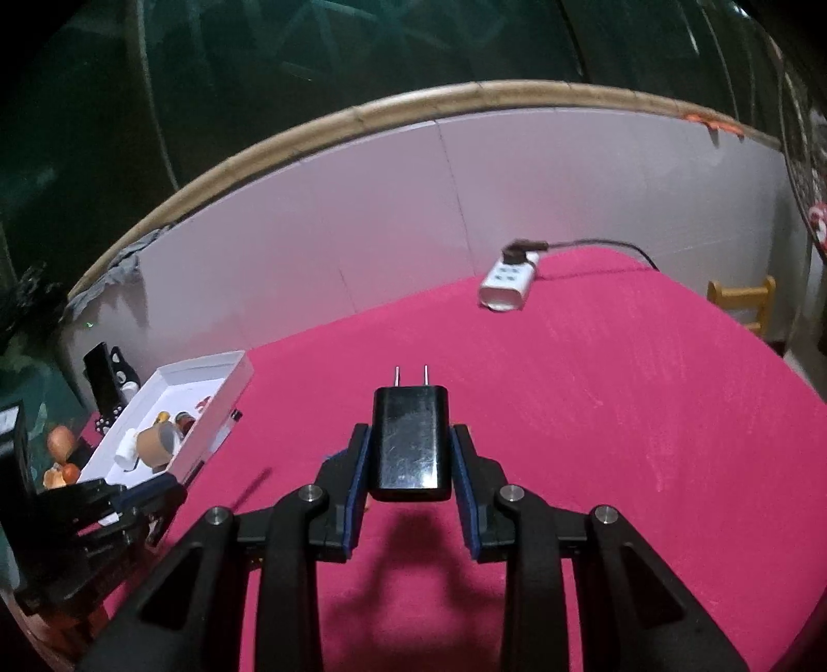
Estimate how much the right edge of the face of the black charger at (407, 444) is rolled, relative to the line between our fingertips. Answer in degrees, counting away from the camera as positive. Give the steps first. Normal (right, down, forward): [-0.08, -0.66, -0.74]
Line between the fingertips: [1.00, 0.00, 0.01]
Result: -5
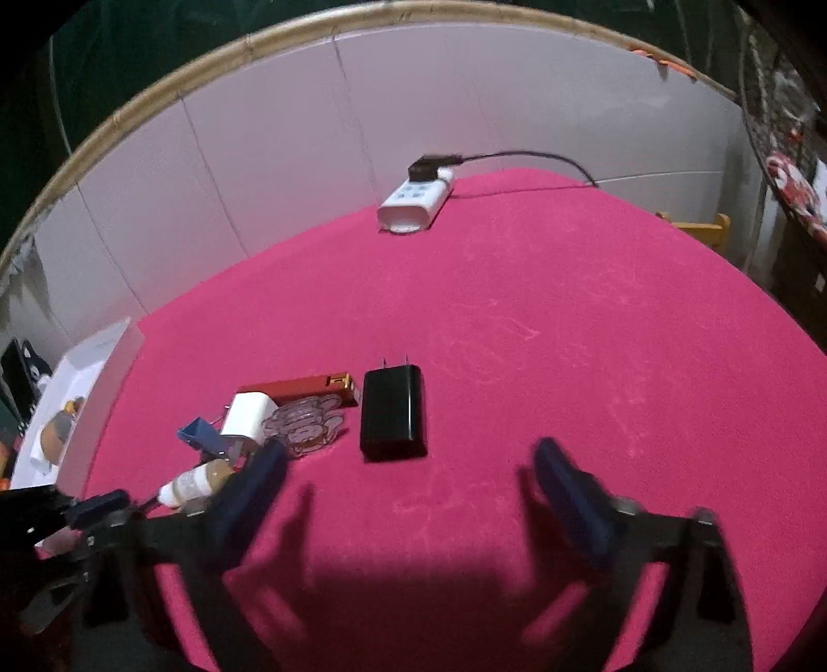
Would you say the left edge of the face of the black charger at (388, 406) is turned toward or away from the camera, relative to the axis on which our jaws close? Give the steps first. Normal (right, down, forward): [-0.23, -0.67, -0.71]
Line between the fingertips: [1.00, 0.00, 0.01]
Result: away
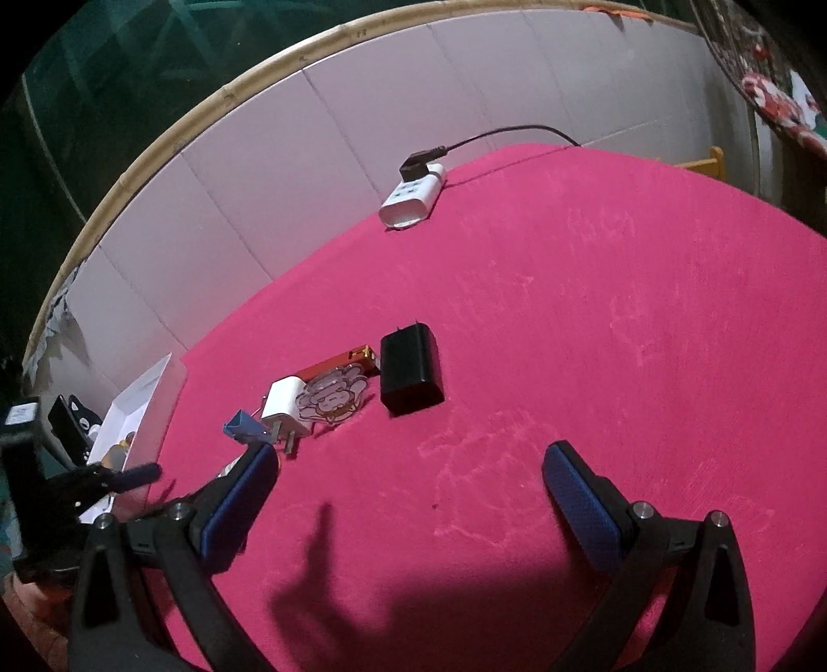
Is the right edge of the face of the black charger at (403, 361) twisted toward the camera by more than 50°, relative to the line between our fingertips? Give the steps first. Normal (right, down, forward): [-0.44, -0.63, -0.65]
Line between the fingertips: [1.00, 0.00, 0.01]
Result: no
